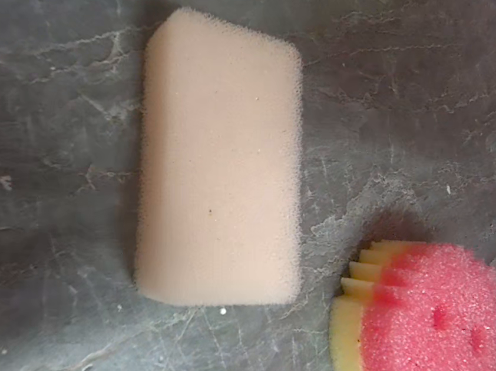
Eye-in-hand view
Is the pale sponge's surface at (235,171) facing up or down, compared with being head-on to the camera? Up.
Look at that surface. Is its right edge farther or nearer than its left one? Farther.
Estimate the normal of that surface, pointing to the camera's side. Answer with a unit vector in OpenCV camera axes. x=0.60, y=-0.09, z=-0.79
